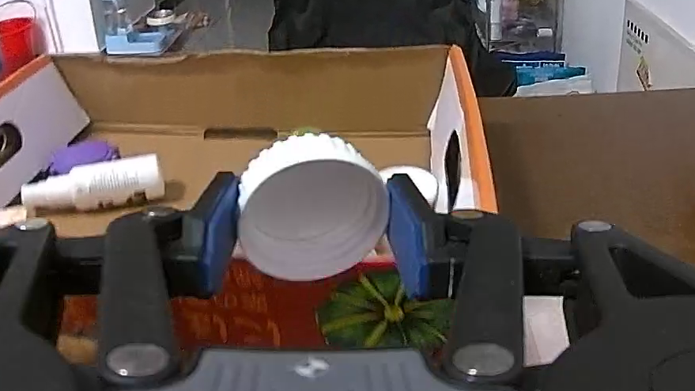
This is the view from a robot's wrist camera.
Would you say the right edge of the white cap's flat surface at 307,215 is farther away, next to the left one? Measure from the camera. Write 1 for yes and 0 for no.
1
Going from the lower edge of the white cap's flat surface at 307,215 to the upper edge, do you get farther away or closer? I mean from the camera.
Closer.
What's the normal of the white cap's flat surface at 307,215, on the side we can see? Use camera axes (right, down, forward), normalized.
(0.25, 0.44, -0.86)
